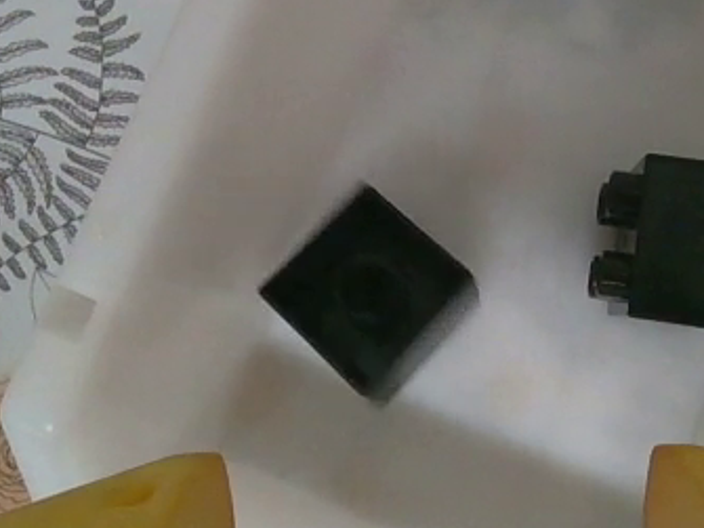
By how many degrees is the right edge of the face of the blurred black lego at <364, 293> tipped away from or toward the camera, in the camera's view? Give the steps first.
Normal (right, down, forward): x=-0.16, y=-0.03, z=-0.99
Result: 8° toward the camera
